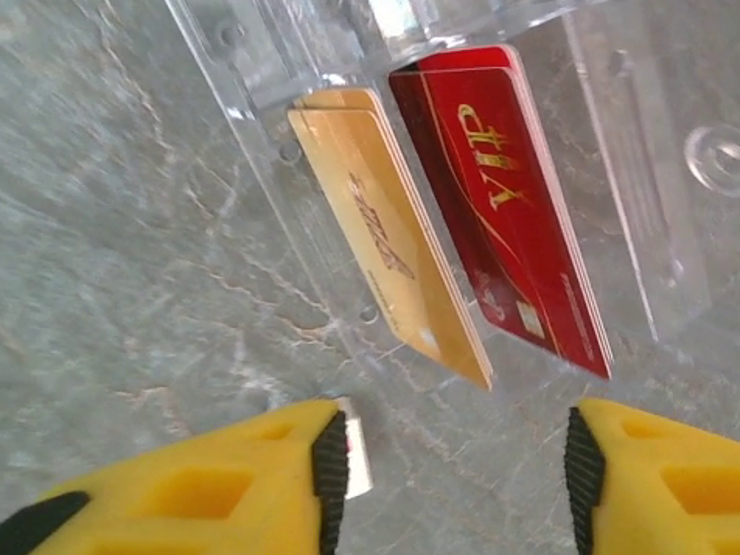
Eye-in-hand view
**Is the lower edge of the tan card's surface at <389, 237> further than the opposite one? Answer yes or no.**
Yes

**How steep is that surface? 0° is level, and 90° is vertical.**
78 degrees

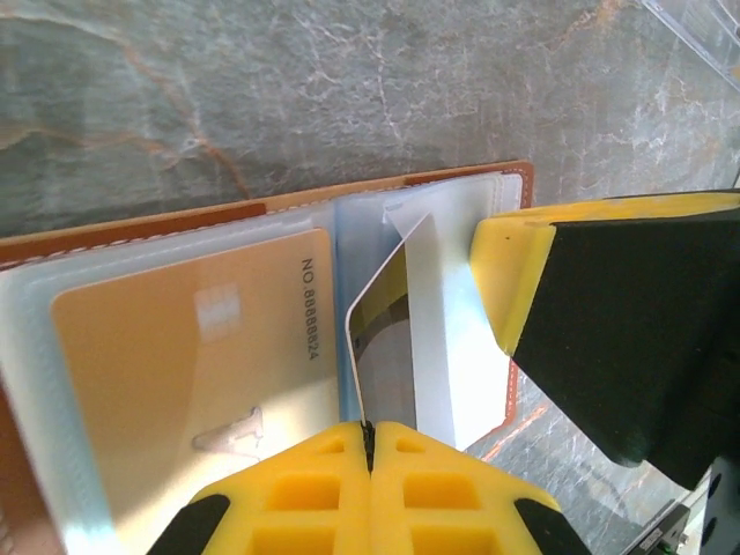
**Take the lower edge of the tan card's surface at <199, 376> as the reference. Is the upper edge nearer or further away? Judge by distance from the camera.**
Nearer

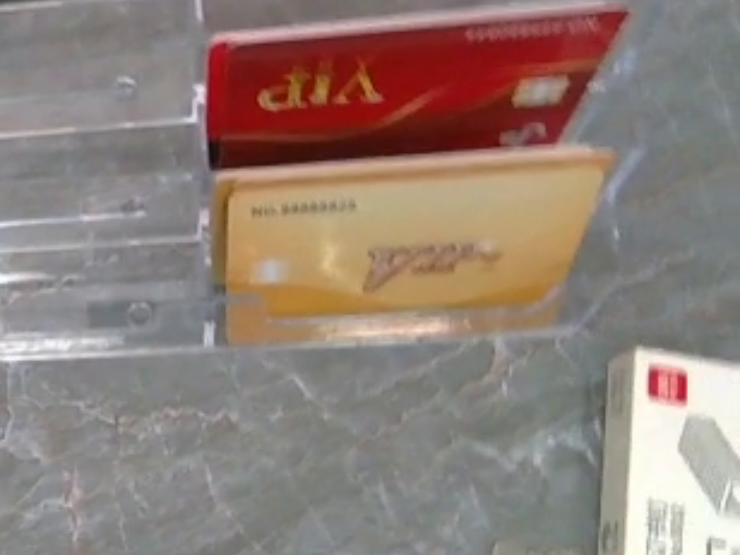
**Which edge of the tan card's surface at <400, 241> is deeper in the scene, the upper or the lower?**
The lower edge

